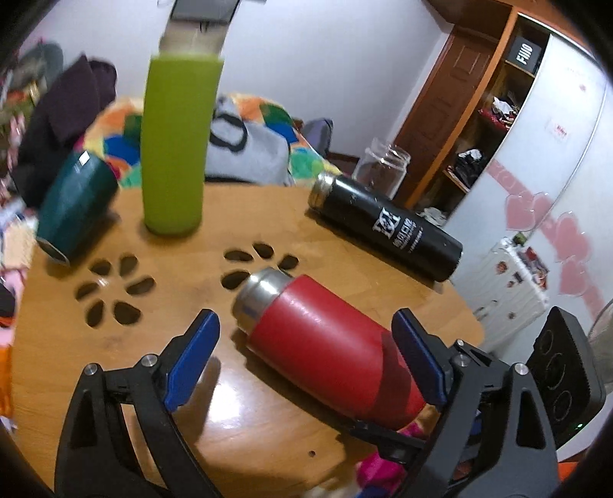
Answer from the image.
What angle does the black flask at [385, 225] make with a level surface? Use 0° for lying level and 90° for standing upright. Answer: 2°
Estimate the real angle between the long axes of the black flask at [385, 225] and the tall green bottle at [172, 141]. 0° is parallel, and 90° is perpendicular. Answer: 88°
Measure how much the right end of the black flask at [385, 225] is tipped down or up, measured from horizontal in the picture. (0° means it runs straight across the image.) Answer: Down by 31°
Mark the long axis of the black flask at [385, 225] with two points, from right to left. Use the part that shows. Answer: [454, 269] and [312, 185]
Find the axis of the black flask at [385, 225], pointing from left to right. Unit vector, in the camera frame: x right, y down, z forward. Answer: x=0.87, y=0.49, z=-0.09
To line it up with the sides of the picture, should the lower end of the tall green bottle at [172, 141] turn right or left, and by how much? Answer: Turn it right by 5°
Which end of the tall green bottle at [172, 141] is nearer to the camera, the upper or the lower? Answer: Upper
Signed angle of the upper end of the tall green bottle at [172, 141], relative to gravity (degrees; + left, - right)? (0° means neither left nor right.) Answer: 0
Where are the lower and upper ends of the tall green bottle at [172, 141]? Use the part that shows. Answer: [172, 235] and [189, 50]
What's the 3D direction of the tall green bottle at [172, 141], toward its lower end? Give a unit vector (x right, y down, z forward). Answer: x=-0.30, y=0.73, z=0.61
